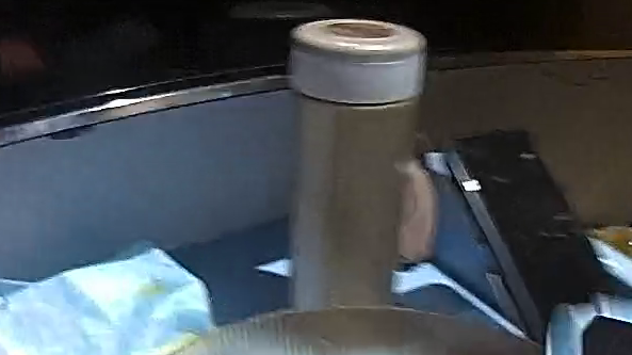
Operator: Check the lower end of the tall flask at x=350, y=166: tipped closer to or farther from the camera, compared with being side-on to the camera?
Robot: Farther from the camera.
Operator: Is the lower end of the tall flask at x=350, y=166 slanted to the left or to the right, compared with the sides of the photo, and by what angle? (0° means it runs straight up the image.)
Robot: 4° to the left.
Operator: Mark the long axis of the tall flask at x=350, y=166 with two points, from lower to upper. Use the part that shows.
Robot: x=340, y=312 and x=361, y=19
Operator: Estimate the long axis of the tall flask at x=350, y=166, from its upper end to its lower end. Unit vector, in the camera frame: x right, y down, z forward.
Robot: x=-0.04, y=0.89, z=0.45
